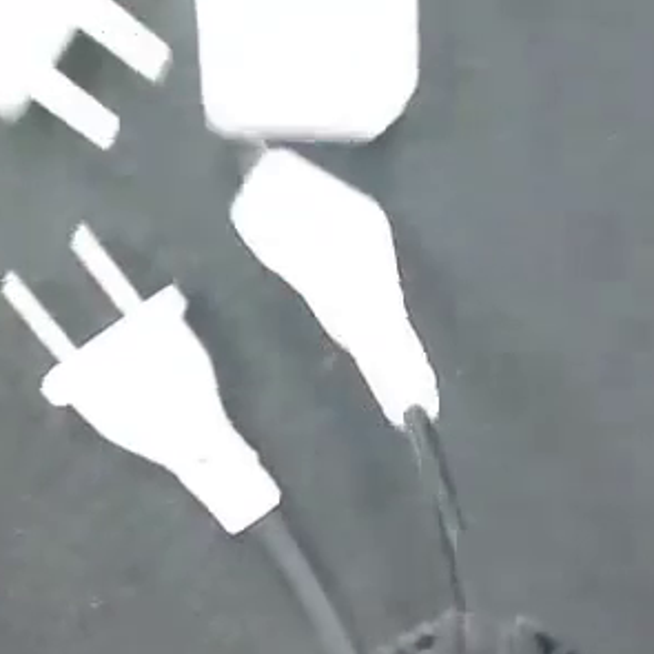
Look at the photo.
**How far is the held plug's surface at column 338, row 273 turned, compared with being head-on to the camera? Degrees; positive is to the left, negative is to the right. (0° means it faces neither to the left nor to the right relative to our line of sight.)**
-6

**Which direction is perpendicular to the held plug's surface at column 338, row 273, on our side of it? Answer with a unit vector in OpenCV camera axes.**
x=0.08, y=0.01, z=-1.00

